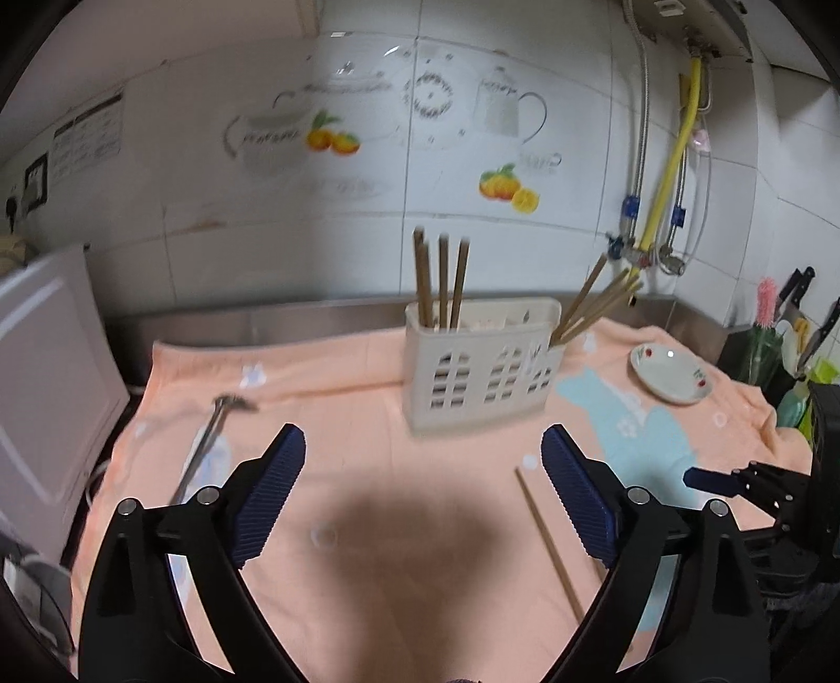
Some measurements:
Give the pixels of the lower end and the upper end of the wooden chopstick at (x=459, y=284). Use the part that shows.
(x=453, y=330) and (x=464, y=238)

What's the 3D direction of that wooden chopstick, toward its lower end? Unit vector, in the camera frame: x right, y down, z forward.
(-0.01, 0.62, 0.78)

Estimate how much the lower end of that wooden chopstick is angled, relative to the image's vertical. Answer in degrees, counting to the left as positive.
7

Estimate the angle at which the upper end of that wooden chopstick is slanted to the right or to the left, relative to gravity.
0°

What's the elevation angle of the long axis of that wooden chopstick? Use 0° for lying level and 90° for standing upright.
68°

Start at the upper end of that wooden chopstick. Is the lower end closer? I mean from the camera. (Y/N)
N

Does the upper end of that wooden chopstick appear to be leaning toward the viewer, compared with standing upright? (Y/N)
Y

